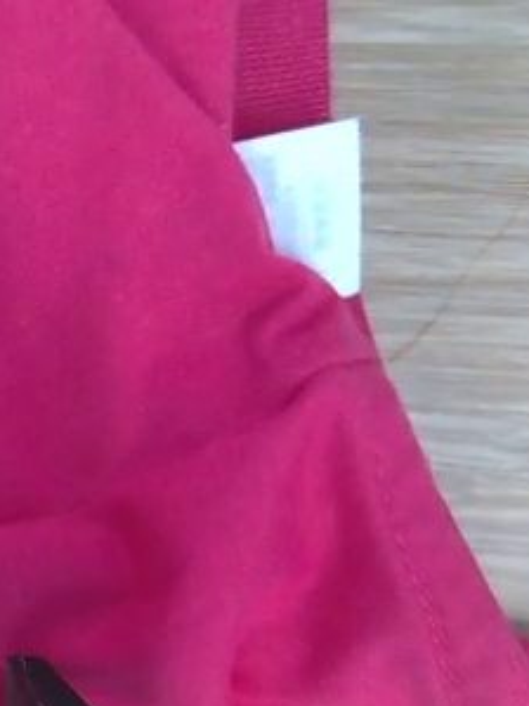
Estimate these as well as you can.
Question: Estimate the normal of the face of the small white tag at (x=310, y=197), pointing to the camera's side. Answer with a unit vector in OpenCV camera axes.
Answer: x=0.31, y=0.04, z=-0.95

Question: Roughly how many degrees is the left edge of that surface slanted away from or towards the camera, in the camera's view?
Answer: Towards the camera by 20 degrees.

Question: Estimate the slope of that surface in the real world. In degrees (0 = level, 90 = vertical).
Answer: 7 degrees.

